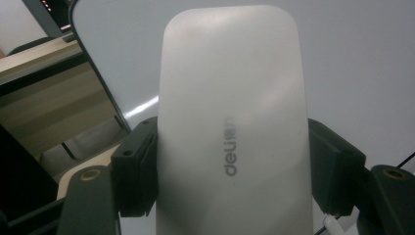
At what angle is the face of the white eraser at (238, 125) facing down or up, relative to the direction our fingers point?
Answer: 27 degrees up
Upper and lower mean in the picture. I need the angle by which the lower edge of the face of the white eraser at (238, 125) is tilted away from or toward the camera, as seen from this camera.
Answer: 7 degrees toward
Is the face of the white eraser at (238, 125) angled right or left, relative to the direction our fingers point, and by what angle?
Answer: 2 degrees left
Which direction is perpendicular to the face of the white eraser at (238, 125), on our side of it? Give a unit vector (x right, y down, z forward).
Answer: (-0.03, -0.16, -0.99)
